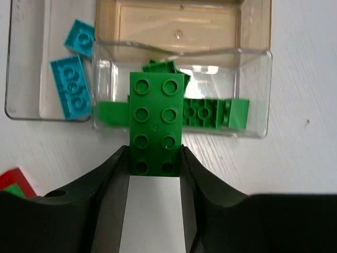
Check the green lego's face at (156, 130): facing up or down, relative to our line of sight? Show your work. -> Normal (right, down, forward): (-0.01, 0.15, -0.99)
Result: Down
